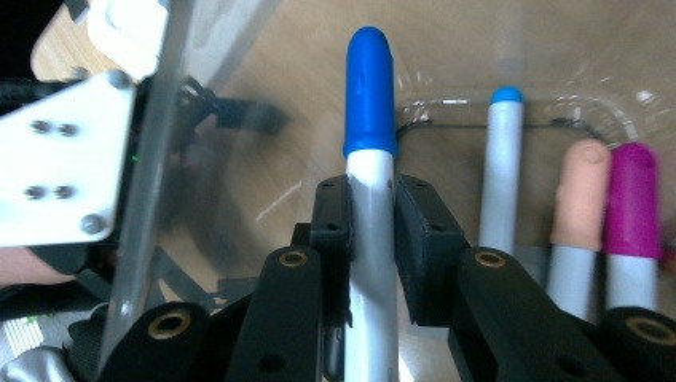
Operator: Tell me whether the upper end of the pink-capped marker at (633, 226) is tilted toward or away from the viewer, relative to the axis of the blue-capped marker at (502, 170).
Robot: toward
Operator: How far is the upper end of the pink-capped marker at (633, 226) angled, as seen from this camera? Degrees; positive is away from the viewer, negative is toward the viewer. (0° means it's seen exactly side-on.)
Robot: 4
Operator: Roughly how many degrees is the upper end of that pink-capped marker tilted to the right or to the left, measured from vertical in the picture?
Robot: 1° right
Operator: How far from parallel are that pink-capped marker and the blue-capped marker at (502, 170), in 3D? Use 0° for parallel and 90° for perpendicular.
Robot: 9°
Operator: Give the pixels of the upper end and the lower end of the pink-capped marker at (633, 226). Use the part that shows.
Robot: (635, 143) and (632, 312)
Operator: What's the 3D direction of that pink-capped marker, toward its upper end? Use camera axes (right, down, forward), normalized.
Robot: [0.10, -0.99, 0.09]
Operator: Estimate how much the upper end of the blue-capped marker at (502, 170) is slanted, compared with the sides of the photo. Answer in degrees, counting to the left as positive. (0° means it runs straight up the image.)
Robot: -5
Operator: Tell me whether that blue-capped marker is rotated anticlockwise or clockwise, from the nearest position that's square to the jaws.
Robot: clockwise
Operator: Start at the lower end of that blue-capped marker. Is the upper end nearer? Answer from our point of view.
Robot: no
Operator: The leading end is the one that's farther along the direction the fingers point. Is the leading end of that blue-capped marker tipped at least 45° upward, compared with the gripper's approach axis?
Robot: yes
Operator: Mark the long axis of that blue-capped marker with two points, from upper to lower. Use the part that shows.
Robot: (509, 86) and (495, 251)
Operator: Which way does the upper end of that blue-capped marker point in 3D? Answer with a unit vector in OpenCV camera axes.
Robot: [0.19, -0.96, 0.22]
